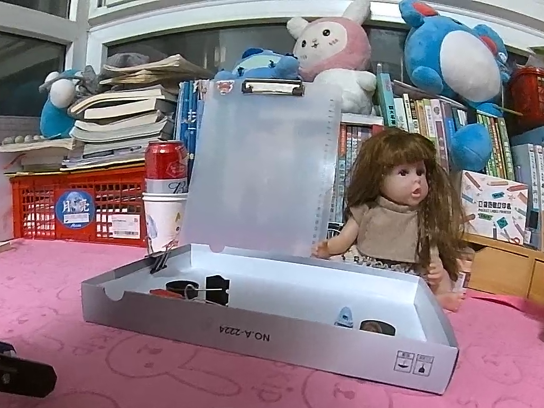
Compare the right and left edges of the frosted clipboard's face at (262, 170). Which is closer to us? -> the right edge
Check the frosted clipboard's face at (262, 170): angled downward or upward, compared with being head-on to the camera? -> upward
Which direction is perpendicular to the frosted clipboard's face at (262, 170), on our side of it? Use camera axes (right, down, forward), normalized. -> [-0.22, -0.28, -0.93]
